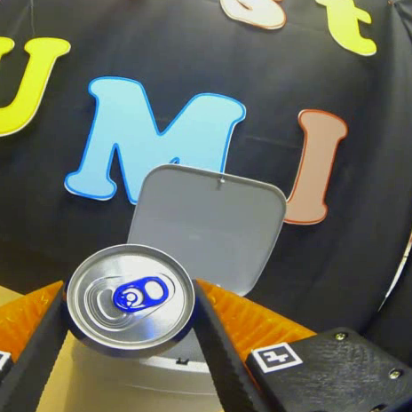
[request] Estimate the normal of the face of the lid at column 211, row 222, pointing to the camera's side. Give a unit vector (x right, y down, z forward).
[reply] (0.04, 0.28, -0.96)
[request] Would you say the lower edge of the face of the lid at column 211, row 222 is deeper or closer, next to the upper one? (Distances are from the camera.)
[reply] Deeper
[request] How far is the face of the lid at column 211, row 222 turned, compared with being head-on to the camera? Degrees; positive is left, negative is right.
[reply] -4
